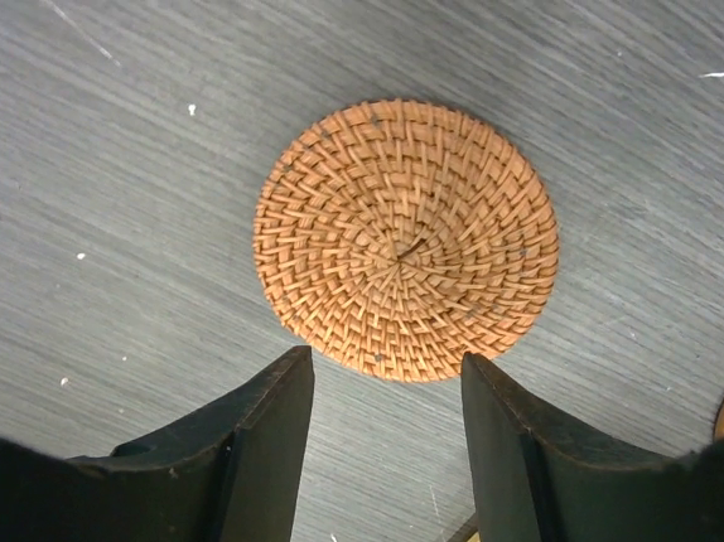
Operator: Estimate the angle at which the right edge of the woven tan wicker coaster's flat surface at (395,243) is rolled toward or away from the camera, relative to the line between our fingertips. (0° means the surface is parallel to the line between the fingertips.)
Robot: 2° toward
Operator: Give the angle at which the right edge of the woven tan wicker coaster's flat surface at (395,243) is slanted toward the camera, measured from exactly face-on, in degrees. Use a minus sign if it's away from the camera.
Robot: 2
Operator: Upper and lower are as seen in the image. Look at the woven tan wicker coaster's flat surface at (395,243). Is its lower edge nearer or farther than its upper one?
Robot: farther
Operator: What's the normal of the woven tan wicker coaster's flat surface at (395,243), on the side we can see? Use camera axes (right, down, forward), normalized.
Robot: [-0.09, 0.35, -0.93]
